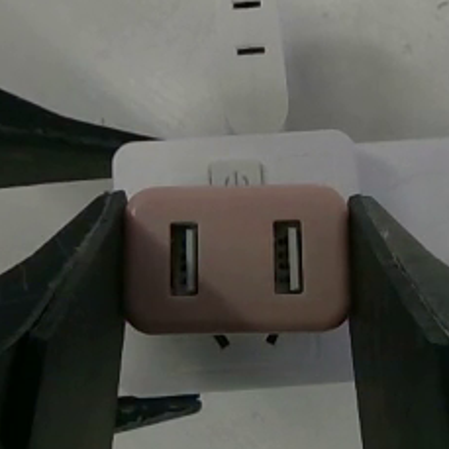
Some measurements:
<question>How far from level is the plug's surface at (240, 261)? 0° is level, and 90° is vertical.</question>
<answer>26°</answer>
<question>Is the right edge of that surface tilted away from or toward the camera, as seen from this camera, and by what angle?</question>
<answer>1° toward</answer>
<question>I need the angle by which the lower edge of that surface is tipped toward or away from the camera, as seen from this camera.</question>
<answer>5° toward</answer>
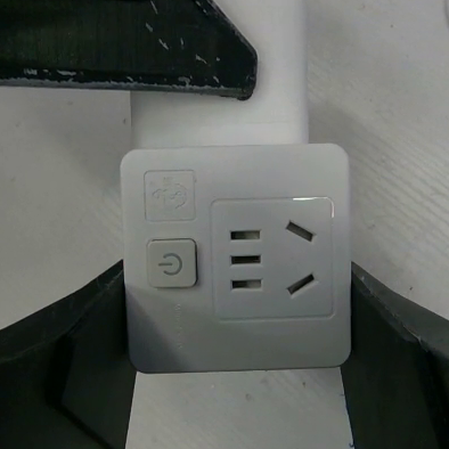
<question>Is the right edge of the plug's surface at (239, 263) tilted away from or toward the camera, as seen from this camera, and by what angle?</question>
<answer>1° toward</answer>
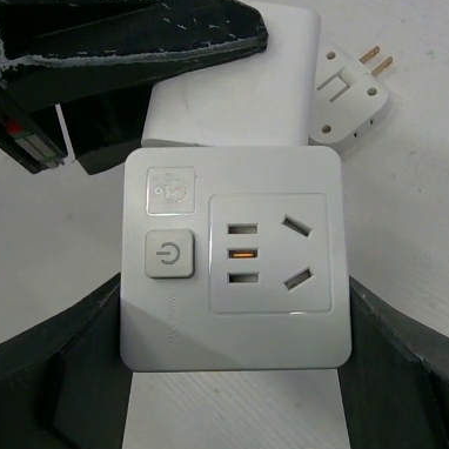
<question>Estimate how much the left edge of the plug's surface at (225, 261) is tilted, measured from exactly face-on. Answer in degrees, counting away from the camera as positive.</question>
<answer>3</answer>
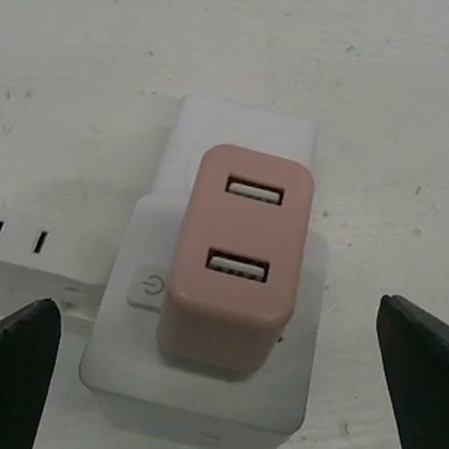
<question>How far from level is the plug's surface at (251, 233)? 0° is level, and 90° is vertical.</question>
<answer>16°</answer>
